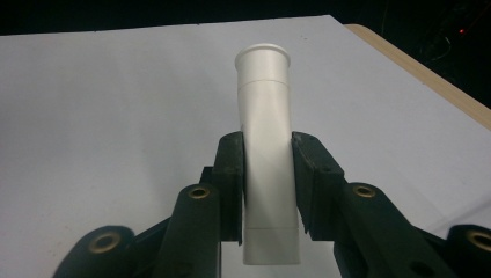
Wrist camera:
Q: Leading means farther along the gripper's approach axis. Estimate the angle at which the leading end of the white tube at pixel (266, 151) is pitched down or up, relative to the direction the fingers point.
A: Up by 53°.
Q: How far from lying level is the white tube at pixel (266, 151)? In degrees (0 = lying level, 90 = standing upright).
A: 21°.
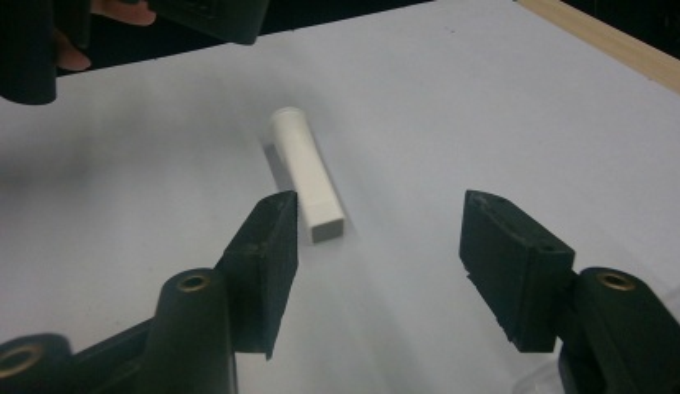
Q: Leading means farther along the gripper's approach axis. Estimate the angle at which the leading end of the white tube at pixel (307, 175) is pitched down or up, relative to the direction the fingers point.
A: Up by 35°.
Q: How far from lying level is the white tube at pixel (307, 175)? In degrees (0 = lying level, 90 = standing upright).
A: 2°.
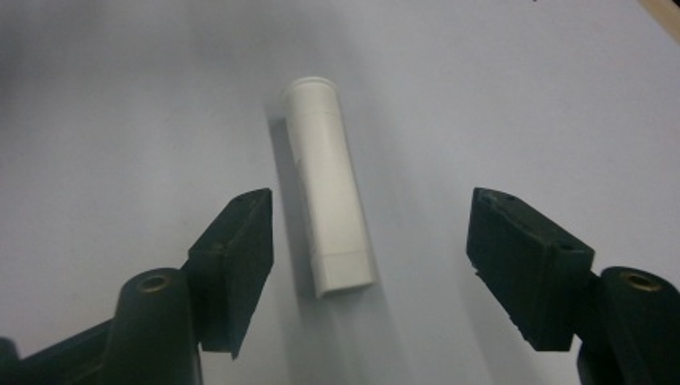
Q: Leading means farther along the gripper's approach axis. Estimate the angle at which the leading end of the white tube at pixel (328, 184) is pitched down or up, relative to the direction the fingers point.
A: Up by 50°.
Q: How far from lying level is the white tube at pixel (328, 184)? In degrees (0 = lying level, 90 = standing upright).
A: 3°.
